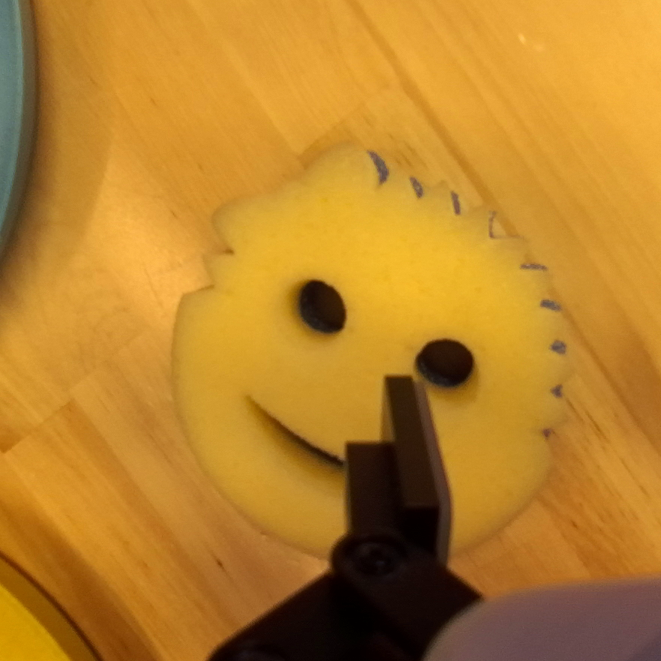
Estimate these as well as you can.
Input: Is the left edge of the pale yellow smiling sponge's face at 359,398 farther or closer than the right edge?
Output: farther
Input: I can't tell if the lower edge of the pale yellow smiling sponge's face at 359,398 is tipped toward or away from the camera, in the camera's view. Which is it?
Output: away
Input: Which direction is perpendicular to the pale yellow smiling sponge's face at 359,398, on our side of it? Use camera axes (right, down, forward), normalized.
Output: x=-0.26, y=0.14, z=-0.96
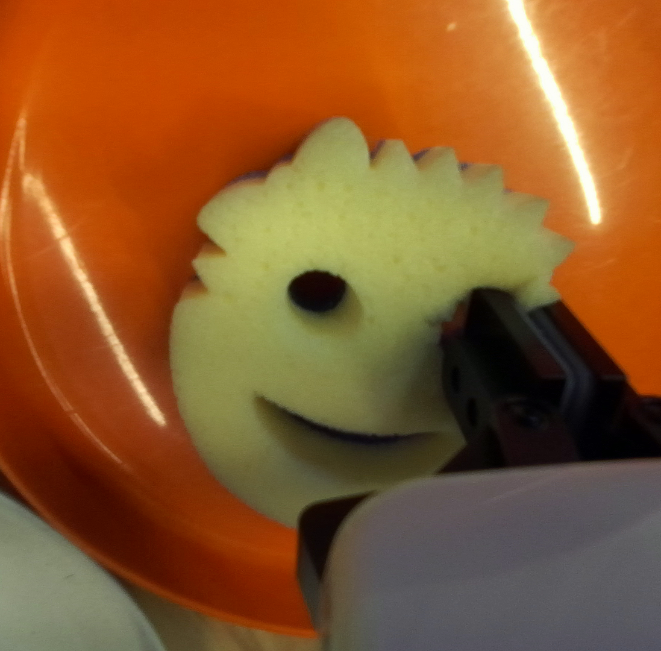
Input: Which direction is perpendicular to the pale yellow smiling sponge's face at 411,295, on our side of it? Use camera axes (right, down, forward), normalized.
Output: x=0.01, y=0.38, z=-0.92
